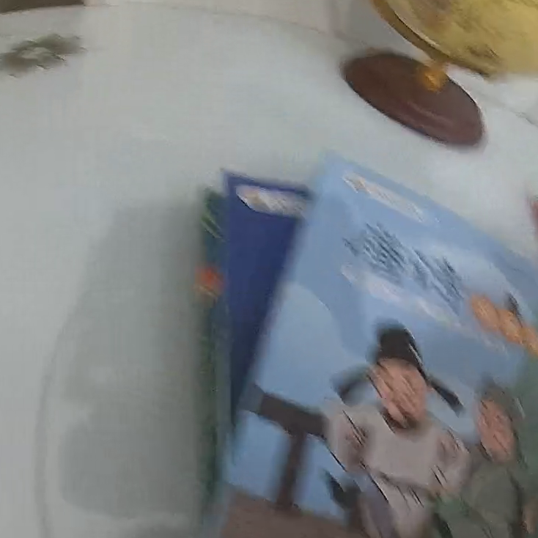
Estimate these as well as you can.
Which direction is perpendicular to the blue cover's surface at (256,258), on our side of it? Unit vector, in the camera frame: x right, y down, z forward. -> [0.25, -0.61, -0.75]
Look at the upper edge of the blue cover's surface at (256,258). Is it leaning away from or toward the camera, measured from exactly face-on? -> away
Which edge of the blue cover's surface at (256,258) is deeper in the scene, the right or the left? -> right
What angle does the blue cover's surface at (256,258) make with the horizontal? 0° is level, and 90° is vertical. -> 1°
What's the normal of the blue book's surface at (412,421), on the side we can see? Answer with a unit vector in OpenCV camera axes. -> [0.26, -0.56, -0.78]
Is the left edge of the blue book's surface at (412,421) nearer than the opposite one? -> yes
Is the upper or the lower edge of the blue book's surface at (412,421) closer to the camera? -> lower
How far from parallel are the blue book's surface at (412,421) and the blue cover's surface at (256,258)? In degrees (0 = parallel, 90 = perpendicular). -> 3°
